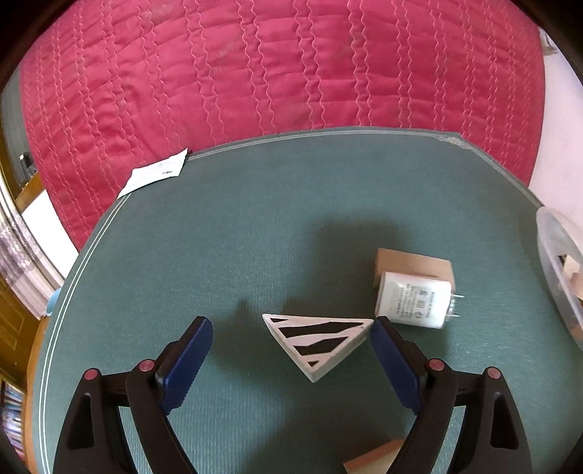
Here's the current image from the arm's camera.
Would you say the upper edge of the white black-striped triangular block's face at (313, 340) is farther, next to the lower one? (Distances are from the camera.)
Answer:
Yes.
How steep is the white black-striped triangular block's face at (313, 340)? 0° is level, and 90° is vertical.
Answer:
3°.
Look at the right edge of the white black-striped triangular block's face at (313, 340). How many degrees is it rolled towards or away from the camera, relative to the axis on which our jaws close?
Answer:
8° towards.
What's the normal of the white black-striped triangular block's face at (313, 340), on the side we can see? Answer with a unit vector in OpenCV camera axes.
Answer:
x=-0.13, y=-0.69, z=-0.72
